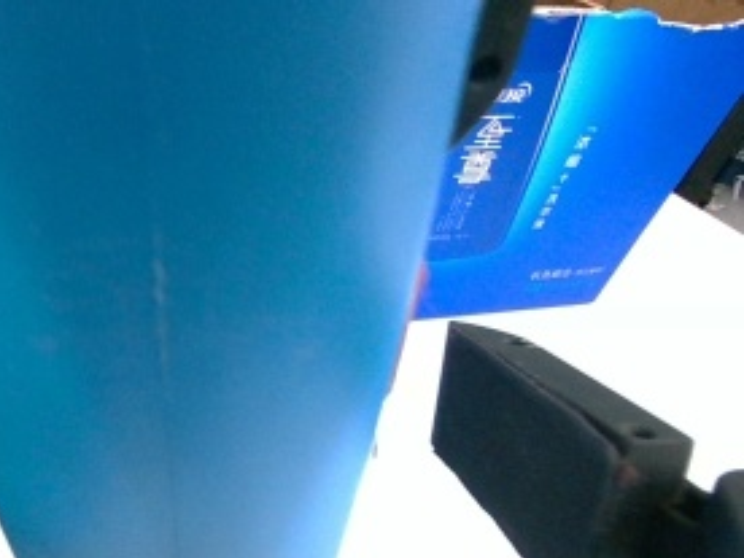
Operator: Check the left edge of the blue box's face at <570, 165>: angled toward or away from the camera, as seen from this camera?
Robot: Toward.
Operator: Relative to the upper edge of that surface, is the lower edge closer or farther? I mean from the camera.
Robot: Farther.
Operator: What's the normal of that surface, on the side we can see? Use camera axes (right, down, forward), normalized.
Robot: x=0.39, y=0.63, z=-0.67
